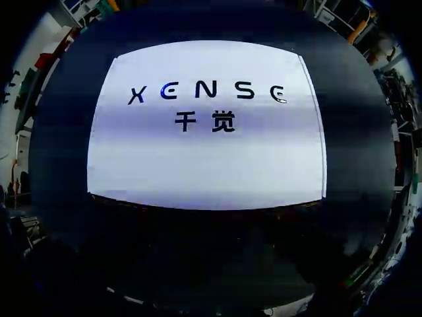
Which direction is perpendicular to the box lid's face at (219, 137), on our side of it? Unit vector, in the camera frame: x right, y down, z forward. (0.00, -0.11, -0.99)
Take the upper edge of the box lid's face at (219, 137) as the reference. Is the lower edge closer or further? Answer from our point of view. closer
